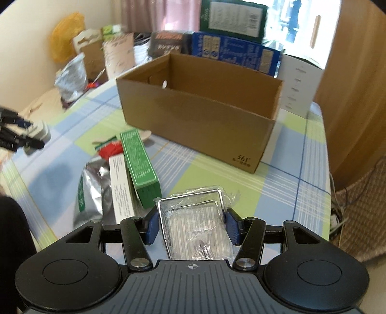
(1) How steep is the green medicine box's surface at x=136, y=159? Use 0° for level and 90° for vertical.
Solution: 1 deg
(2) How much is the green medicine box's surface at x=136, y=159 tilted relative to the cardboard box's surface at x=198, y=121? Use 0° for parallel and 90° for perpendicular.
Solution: 89 deg
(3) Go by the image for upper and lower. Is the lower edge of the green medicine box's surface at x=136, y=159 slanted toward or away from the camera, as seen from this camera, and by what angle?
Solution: 43 deg toward the camera
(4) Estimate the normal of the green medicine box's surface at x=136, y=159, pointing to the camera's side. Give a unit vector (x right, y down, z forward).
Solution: x=0.03, y=-0.68, z=-0.74
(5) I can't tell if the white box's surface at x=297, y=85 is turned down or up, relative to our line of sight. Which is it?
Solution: down
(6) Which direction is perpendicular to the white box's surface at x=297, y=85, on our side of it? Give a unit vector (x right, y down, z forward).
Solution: x=-0.49, y=0.64, z=-0.60
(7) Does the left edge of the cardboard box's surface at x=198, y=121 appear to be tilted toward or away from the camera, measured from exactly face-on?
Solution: away from the camera
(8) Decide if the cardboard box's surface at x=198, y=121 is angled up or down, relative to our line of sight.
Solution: down
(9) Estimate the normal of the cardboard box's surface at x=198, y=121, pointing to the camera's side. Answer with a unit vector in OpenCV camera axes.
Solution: x=-0.46, y=0.65, z=-0.61
